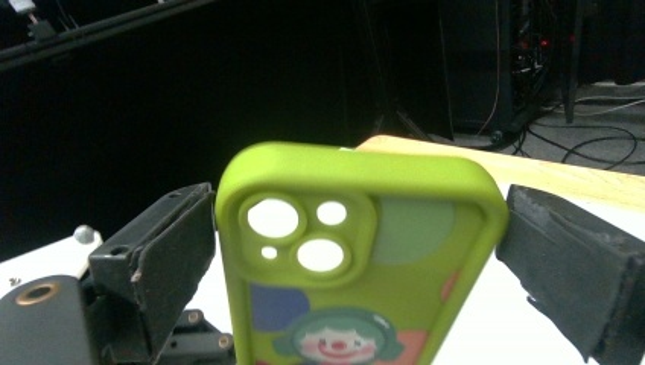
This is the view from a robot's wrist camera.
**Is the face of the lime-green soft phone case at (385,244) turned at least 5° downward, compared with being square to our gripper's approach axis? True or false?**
true

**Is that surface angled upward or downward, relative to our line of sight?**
down

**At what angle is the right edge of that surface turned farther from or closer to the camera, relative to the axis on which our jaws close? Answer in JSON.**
{"direction": "closer", "degrees": 1}

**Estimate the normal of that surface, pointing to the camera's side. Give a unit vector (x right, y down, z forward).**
[-0.01, 0.58, -0.81]

